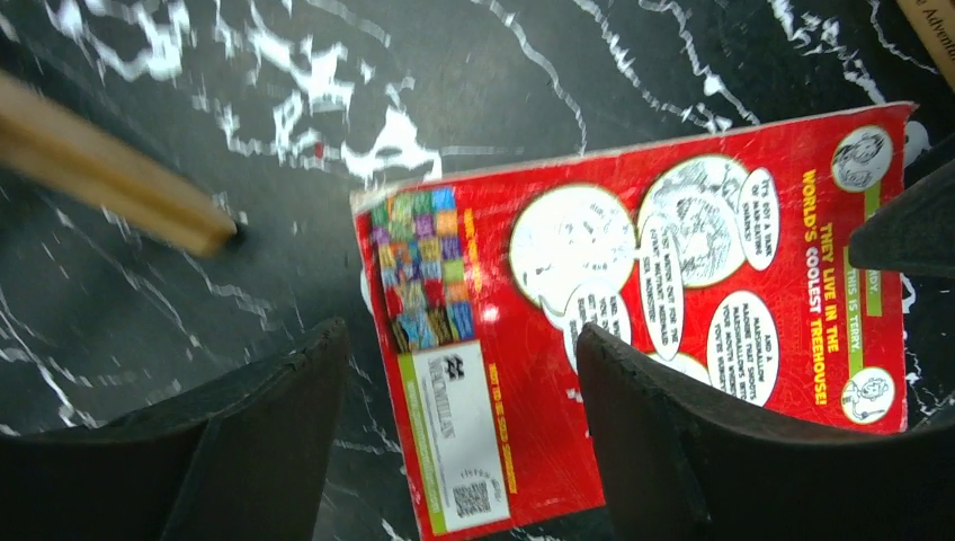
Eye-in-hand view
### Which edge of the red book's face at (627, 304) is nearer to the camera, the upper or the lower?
upper

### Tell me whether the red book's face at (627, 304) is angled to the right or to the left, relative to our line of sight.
right

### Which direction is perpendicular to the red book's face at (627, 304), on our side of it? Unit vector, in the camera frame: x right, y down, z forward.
[0.15, 0.14, -0.98]

